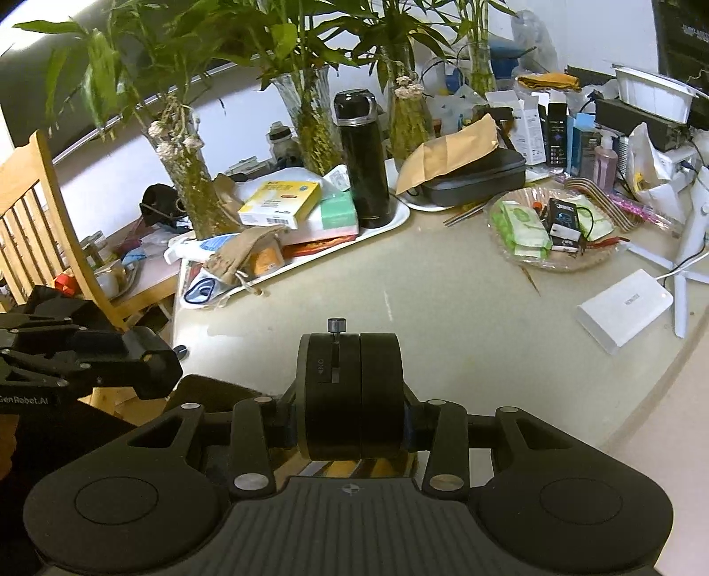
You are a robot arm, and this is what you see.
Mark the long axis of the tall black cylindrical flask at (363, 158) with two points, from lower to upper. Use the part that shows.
(377, 228) and (348, 90)
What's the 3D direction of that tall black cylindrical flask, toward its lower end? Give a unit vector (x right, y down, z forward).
(0.20, 0.75, 0.63)
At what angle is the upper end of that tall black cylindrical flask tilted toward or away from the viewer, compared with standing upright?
Away by 1 deg
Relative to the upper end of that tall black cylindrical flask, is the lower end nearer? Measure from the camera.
No
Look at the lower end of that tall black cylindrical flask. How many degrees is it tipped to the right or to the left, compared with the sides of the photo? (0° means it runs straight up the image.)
Right by 12 deg
